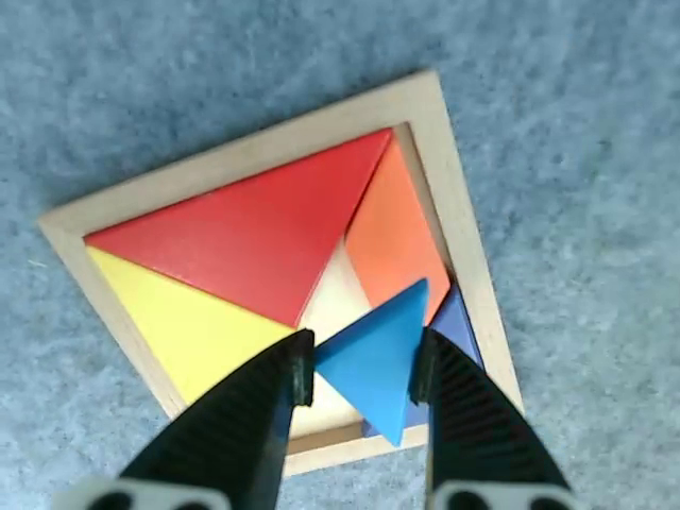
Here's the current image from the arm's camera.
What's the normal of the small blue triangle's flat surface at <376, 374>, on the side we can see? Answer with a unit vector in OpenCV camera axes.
[0.04, 0.37, -0.93]
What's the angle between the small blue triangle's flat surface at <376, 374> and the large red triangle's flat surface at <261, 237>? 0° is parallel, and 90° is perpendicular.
6 degrees
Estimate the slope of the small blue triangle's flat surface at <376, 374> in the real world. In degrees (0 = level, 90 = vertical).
6 degrees
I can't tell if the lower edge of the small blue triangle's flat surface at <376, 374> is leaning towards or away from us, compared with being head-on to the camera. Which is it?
Away
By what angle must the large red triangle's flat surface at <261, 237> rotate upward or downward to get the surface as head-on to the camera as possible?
Turn it 23 degrees up
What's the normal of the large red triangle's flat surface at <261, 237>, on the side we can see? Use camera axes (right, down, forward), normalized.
[-0.05, 0.42, -0.91]
